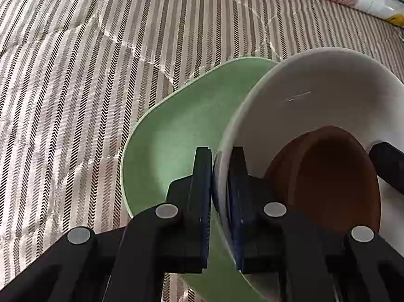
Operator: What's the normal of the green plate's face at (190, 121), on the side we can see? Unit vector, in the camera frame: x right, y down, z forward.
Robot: x=0.24, y=-0.09, z=-0.97
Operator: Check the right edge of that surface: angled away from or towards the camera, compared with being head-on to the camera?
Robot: away from the camera
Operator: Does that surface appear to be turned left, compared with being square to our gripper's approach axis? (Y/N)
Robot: N
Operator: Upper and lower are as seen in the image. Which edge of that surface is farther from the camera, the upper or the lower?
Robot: the upper edge
